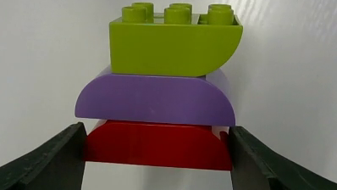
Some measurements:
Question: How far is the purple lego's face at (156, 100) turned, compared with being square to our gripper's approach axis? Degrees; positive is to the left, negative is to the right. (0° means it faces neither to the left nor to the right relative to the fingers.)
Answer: 7

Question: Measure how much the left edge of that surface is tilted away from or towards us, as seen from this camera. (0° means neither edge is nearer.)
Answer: Away from us by 9 degrees

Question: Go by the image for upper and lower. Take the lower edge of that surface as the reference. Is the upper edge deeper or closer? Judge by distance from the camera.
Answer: Closer

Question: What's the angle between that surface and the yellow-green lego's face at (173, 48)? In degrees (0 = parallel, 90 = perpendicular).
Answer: 3 degrees

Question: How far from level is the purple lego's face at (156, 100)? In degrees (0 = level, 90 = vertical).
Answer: 13 degrees

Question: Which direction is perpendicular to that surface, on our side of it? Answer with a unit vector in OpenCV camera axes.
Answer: (-0.12, 0.34, -0.93)

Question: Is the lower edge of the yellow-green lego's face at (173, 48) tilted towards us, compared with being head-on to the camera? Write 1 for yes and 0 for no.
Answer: 0

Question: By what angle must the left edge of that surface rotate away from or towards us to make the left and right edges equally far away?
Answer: Turn it towards us by 7 degrees

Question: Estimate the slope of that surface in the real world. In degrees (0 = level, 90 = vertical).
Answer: 15 degrees

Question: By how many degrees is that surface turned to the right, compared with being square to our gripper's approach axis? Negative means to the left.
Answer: -8

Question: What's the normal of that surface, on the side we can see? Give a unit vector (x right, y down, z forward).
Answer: (-0.13, 0.38, -0.91)

